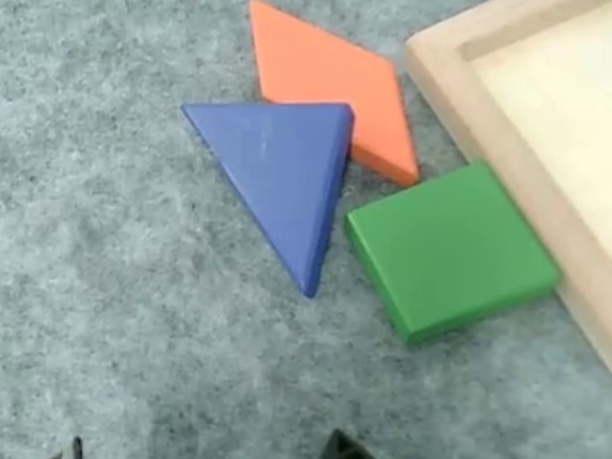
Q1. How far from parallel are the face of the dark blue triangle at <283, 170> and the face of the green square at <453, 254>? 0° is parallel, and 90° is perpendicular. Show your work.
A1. Normal (right, down, forward): (-0.15, -0.35, -0.92)
Other normal: (0.02, -0.49, -0.87)
Result: 13°

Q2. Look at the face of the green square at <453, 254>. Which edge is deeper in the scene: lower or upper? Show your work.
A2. Normal (right, down, forward): (0.02, -0.49, -0.87)
Result: Upper

